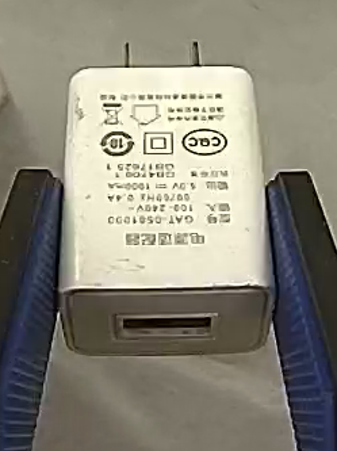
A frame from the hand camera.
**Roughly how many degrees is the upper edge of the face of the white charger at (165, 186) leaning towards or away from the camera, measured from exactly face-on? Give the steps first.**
Normal (right, down, forward): x=-0.02, y=-0.51, z=-0.86
Result: away from the camera by 34 degrees

